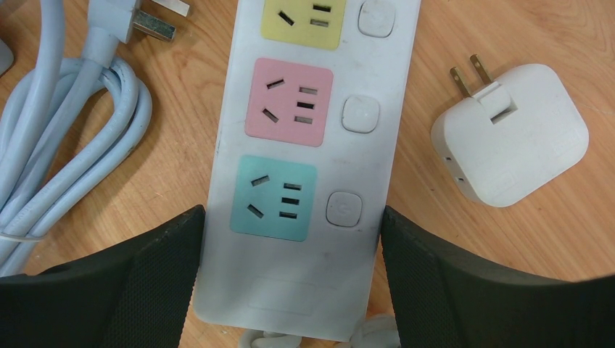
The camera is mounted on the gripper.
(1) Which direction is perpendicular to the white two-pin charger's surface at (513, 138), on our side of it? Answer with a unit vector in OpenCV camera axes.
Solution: [0.02, 0.03, -1.00]
